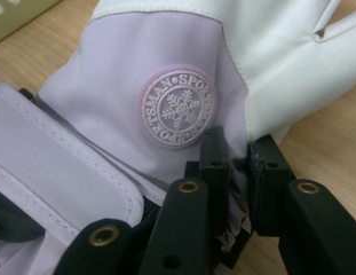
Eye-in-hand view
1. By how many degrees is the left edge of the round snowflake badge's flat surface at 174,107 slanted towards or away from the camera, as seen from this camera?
6° towards.
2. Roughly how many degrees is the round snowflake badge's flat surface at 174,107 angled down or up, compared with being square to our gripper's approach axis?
0°.
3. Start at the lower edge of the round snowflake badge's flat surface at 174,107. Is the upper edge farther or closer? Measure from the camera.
Closer.
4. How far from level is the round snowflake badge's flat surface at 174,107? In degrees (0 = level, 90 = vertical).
49°.
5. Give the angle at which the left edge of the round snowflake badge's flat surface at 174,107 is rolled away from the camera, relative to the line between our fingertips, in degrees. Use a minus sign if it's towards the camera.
-13
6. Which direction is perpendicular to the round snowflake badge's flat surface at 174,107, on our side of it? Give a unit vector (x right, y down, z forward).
(0.12, 0.30, -0.95)
